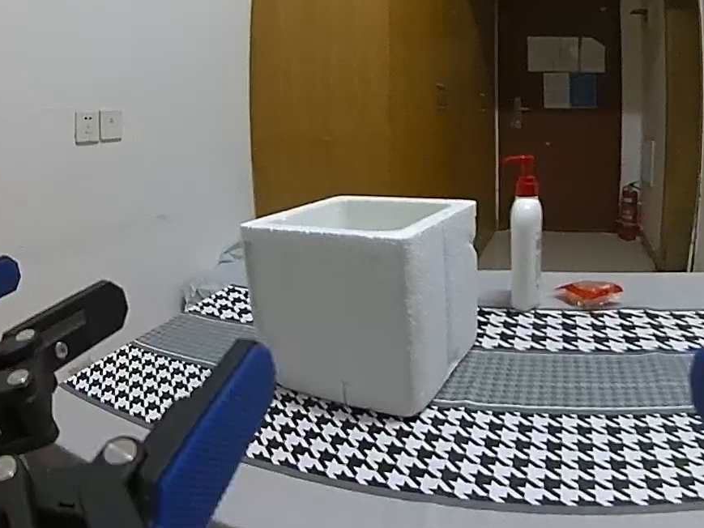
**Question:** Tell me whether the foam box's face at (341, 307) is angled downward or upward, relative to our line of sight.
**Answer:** down

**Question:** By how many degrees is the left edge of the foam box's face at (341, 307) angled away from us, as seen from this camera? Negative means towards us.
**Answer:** 34

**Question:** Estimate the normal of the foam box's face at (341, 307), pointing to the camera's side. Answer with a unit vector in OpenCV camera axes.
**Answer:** [-0.51, 0.27, -0.82]

